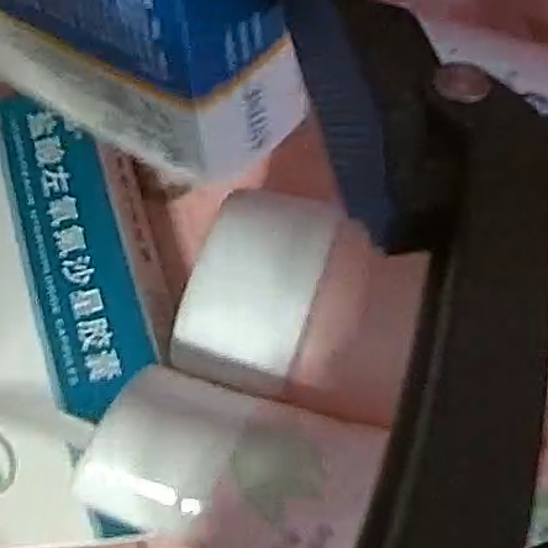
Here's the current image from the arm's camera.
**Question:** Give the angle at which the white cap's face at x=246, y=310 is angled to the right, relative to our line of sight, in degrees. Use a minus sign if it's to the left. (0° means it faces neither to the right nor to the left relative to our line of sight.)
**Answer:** -13

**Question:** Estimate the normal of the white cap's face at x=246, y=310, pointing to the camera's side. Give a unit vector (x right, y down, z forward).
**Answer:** x=-0.20, y=0.04, z=-0.98

